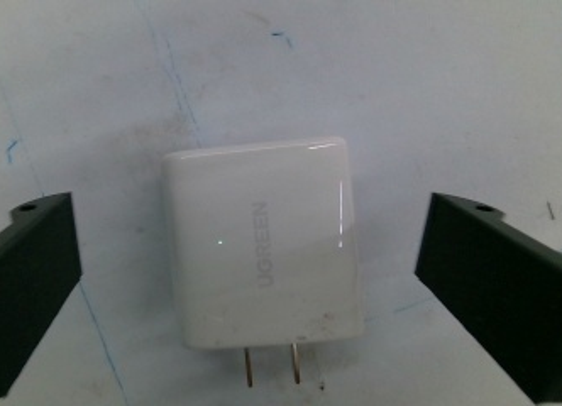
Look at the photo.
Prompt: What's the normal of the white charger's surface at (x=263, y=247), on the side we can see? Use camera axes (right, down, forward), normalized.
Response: (0.13, 0.06, -0.99)

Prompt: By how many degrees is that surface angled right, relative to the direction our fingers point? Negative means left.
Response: -3

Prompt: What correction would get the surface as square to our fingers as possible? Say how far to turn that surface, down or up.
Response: turn it down by 14 degrees

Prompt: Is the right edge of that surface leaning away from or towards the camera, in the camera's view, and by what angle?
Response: away from the camera by 5 degrees

